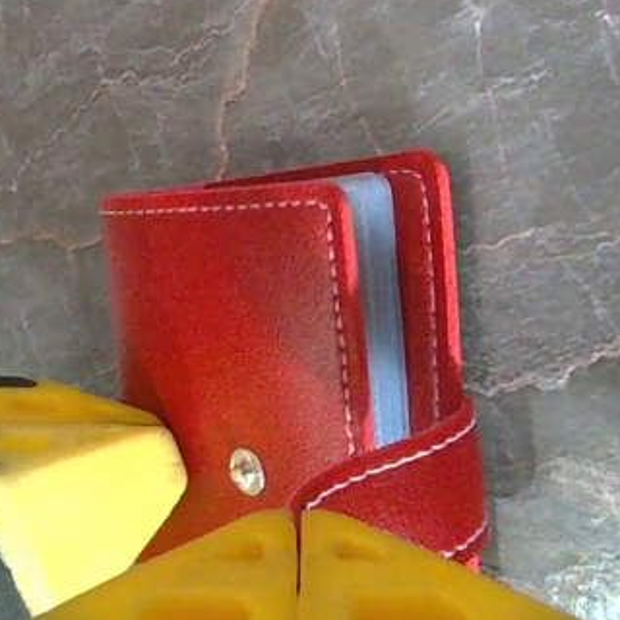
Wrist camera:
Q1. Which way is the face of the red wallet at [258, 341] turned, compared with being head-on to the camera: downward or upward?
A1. down

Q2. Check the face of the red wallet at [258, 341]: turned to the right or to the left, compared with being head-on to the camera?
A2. left

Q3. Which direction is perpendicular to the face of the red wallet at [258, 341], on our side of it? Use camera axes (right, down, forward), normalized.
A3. x=-0.64, y=0.16, z=-0.75

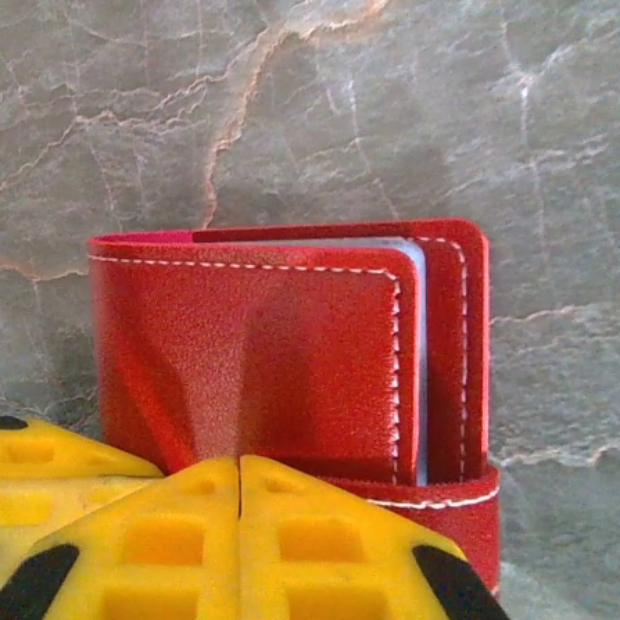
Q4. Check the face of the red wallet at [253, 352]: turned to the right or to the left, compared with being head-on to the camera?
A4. left

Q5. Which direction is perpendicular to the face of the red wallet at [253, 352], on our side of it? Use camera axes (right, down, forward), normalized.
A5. x=-0.40, y=0.20, z=-0.89

